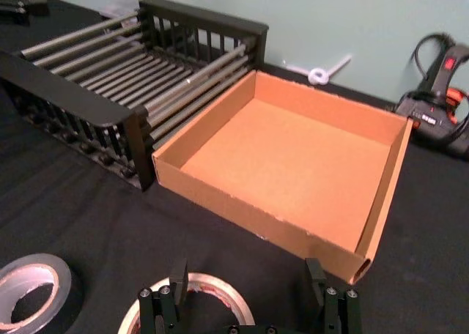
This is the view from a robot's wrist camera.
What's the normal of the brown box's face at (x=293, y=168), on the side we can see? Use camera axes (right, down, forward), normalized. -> [0.02, -0.71, -0.70]
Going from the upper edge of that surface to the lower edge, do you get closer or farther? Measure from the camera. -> Closer
